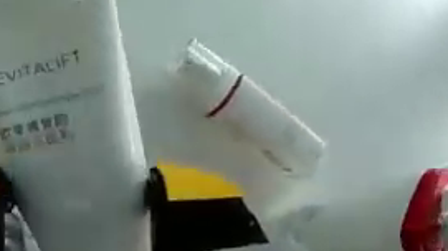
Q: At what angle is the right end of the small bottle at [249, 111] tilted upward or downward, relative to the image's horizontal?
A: Down by 38 deg
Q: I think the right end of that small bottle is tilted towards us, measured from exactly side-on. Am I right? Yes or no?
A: No
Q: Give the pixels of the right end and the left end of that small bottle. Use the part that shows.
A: [317, 166] and [179, 56]
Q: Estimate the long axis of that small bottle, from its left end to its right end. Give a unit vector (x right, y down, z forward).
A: [0.77, 0.61, 0.17]
